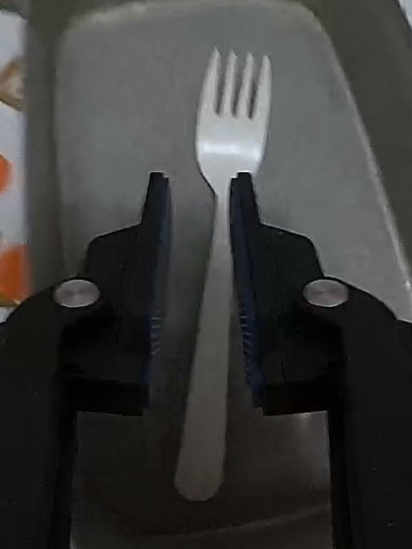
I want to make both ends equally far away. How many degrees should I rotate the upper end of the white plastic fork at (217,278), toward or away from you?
turn it 16° toward me

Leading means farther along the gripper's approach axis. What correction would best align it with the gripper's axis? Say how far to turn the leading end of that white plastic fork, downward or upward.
turn it 38° downward

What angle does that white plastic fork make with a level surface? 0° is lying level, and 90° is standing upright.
1°

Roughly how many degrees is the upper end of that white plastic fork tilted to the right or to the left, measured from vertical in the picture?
5° to the right

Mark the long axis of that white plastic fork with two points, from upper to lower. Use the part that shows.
(234,52) and (197,500)

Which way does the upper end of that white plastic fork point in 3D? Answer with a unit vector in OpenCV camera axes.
[0.09, -0.97, 0.23]

